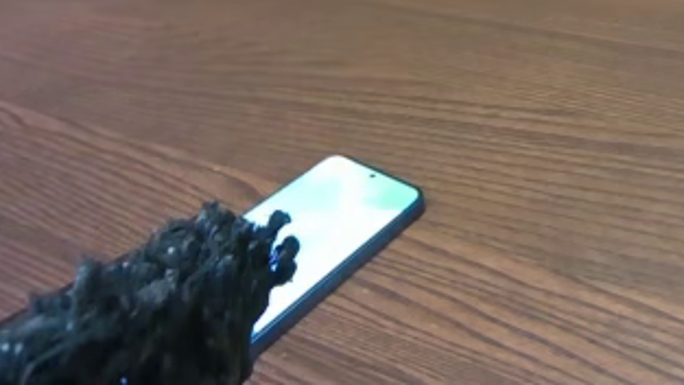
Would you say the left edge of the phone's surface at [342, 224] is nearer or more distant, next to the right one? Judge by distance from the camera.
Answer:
More distant
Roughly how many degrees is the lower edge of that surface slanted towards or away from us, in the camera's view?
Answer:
50 deg towards us
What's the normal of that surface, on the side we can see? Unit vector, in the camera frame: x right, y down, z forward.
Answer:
(-0.23, -0.77, -0.59)
